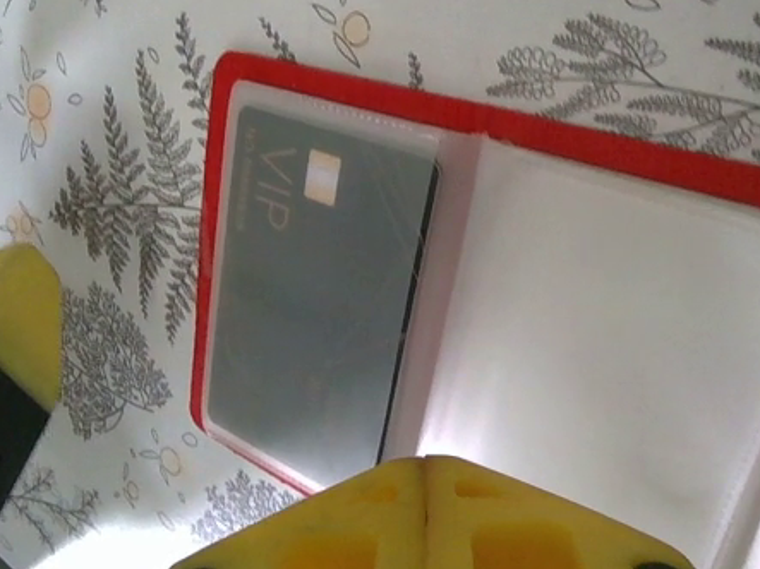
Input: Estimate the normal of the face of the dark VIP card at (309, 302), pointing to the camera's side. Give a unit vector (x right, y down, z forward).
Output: [-0.53, 0.23, -0.81]
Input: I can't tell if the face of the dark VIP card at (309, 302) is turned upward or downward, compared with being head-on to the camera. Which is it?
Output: down
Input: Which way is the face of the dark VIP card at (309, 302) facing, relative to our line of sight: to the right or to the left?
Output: left
